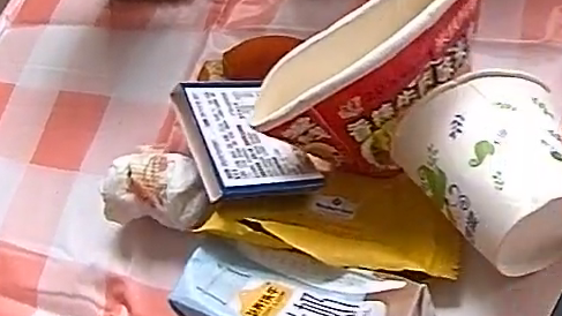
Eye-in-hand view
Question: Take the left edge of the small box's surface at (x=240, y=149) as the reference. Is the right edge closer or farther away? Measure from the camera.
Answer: farther away

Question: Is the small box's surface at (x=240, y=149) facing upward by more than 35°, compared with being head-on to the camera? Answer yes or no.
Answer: yes

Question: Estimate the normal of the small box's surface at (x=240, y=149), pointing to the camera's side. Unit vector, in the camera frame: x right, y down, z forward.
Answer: x=0.16, y=-0.82, z=-0.56

